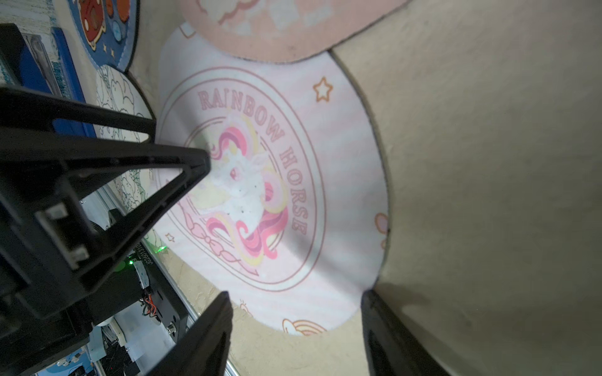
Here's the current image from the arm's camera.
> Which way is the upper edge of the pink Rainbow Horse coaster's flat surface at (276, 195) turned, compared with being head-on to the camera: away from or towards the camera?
towards the camera
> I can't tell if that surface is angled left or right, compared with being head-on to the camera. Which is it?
left
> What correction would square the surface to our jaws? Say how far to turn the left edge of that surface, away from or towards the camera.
turn it towards the camera by 34°
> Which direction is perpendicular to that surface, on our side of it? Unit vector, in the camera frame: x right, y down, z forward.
x=-0.55, y=0.29, z=-0.79
